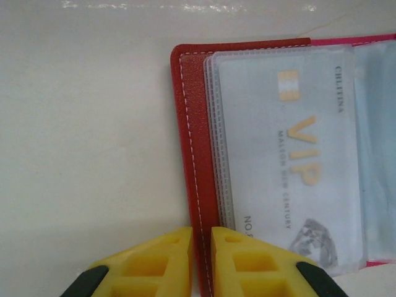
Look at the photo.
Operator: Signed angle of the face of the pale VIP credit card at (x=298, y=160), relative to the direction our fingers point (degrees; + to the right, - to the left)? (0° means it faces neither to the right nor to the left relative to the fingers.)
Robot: 6
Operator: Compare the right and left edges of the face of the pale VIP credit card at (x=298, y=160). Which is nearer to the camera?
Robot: the left edge
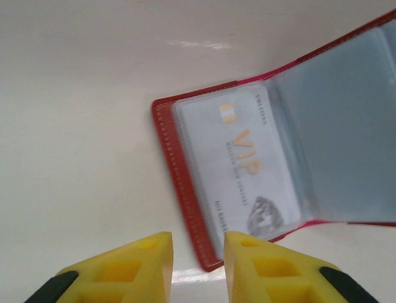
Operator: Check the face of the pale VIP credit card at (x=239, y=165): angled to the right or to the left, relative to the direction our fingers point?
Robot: to the right
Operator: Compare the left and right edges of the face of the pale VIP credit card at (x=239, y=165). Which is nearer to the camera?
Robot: the left edge
